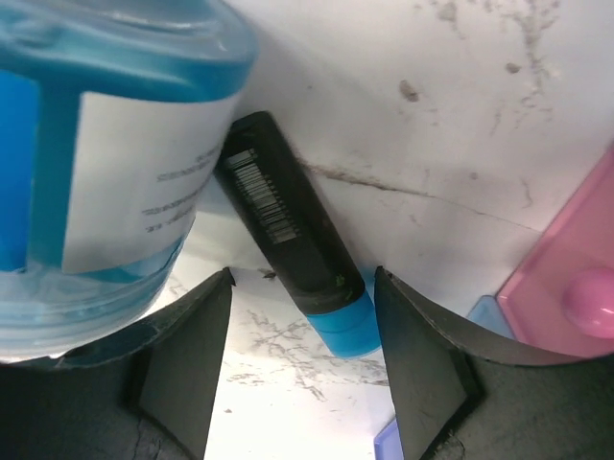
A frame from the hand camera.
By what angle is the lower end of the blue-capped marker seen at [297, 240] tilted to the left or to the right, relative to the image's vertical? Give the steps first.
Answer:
Ends: lower [366, 355]; upper [229, 125]
Result: Right by 31°
